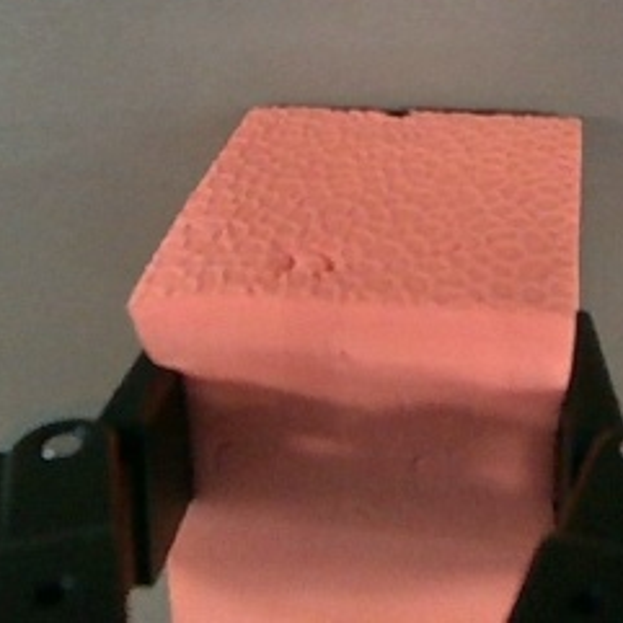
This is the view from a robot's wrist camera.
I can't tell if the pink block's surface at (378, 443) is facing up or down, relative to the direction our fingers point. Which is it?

down

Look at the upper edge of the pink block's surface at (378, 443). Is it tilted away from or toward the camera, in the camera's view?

toward

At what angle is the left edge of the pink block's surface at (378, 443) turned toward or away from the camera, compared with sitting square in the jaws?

4 deg away

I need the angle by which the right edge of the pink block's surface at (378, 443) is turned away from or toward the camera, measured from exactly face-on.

9 deg toward

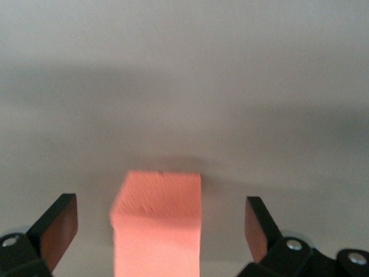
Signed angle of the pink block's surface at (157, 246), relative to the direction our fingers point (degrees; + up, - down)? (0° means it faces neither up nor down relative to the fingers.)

-7

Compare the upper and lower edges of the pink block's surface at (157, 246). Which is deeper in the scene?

lower

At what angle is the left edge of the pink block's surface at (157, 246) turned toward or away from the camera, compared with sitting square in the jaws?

2 deg away

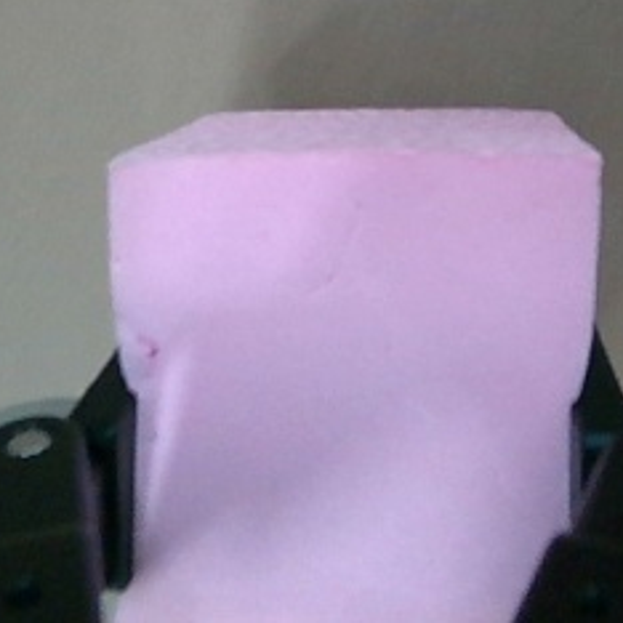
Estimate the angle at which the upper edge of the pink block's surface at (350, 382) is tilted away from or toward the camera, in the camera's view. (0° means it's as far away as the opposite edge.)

21 deg toward

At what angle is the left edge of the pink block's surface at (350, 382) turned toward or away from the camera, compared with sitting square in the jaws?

1 deg away

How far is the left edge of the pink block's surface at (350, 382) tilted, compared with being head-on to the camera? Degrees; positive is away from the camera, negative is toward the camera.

6

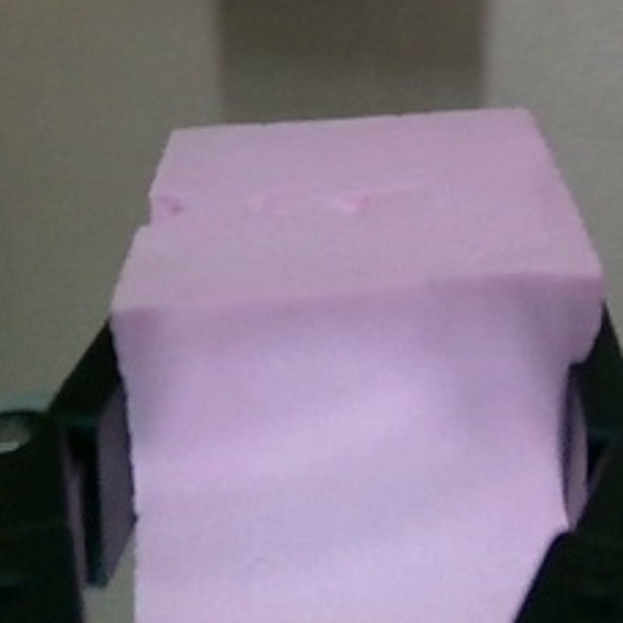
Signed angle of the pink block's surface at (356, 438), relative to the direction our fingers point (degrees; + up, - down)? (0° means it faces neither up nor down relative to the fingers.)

-2

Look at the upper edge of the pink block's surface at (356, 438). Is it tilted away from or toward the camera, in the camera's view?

toward

